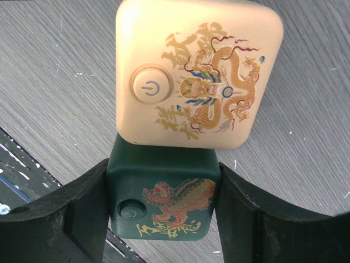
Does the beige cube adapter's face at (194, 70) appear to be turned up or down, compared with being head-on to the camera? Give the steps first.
Normal (right, down, forward): x=0.02, y=0.50, z=-0.87
Result: down
